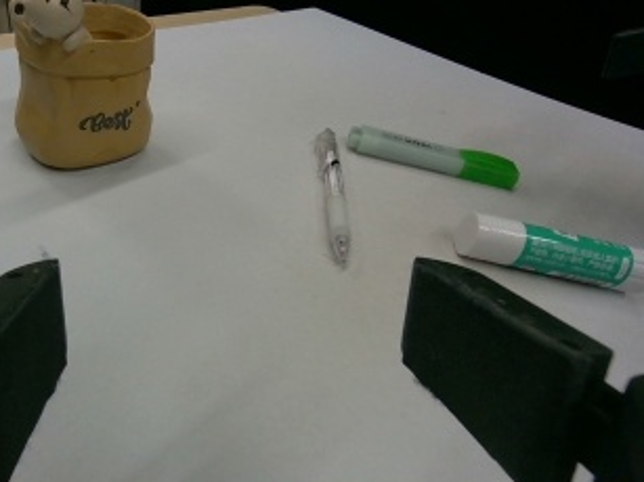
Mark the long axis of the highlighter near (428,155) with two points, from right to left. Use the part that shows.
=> (519,176) and (348,136)
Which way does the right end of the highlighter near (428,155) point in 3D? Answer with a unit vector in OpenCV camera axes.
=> [0.95, 0.25, 0.17]
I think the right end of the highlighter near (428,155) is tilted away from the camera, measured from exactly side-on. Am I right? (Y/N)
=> Y
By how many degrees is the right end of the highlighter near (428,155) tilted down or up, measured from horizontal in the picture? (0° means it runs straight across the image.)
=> down by 13 degrees
